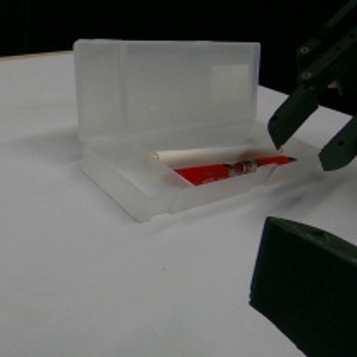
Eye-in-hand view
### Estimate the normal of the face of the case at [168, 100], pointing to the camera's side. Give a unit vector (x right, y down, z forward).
[0.76, 0.22, -0.62]

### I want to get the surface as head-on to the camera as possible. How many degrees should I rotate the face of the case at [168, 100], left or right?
Turn it 48° left.

